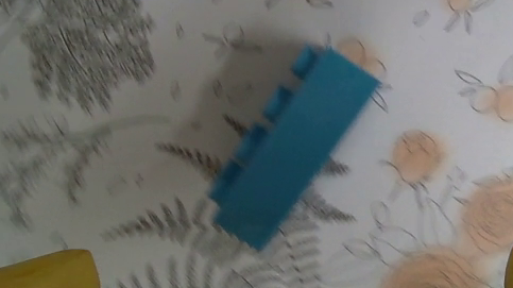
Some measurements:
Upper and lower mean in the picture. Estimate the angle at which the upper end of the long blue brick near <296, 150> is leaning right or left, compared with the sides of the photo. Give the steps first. Ends: upper <355, 64>; lower <236, 237>
Result: 35 degrees right.
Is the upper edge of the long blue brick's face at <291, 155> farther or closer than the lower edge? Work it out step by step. Normal (right, down, forward): x=-0.13, y=0.22, z=-0.97
Result: Closer.
